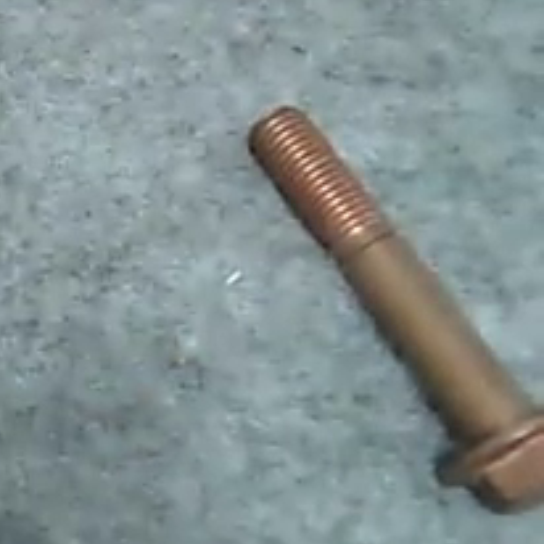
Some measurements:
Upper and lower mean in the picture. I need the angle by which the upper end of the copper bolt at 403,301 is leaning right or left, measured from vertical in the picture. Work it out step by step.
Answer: Ends: upper 270,113; lower 543,502
Result: Left by 35 degrees.
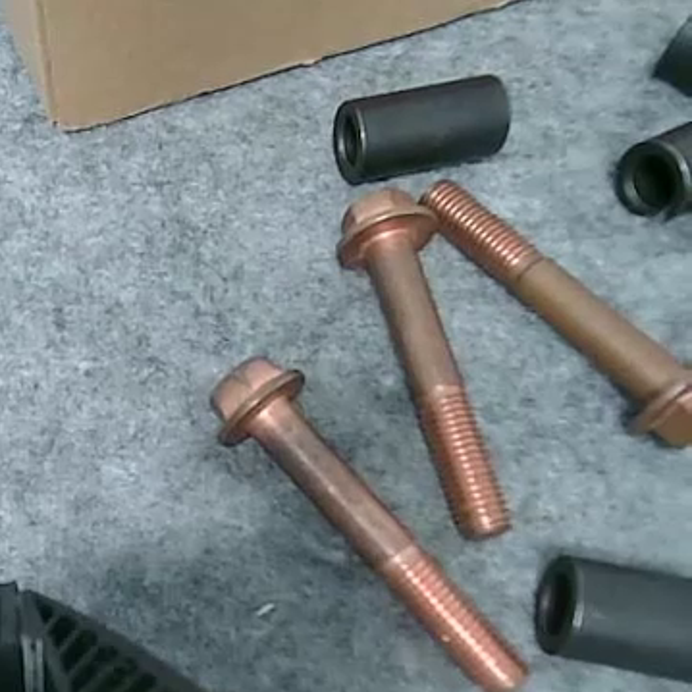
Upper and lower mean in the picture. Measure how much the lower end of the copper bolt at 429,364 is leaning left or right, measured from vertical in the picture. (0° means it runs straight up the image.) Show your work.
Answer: Ends: lower 487,537; upper 372,193
Result: Right by 18 degrees.
